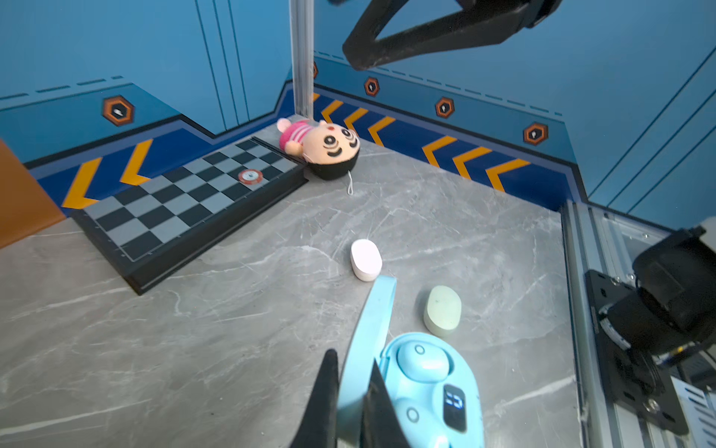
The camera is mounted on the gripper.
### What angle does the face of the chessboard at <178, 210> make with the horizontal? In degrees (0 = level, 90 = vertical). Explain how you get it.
Normal (right, down, forward): [0.12, -0.72, -0.68]
Up: [0.12, -0.72, -0.68]
Result: 0 deg

